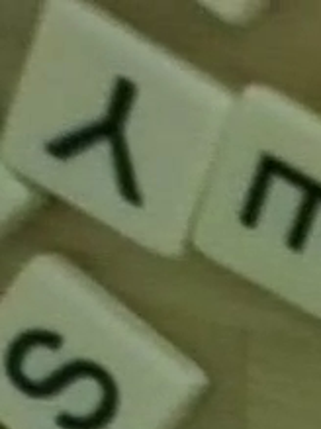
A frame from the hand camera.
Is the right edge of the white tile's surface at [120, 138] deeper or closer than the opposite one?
Closer.

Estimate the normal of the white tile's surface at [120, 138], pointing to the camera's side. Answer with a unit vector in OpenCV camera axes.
x=-0.58, y=0.07, z=-0.81

